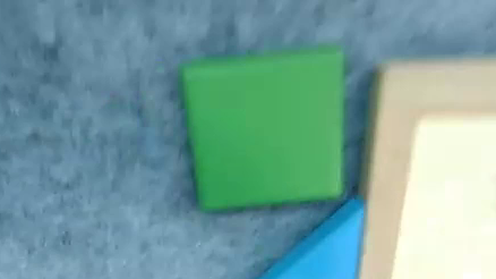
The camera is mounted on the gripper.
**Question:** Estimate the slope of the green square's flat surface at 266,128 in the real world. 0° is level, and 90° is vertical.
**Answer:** 1°

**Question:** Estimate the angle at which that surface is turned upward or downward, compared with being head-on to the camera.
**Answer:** 16° down

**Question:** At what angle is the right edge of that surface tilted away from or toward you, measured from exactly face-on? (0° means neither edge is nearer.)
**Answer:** 8° away

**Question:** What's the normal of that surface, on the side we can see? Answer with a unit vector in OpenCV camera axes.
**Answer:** (0.10, 0.30, -0.95)

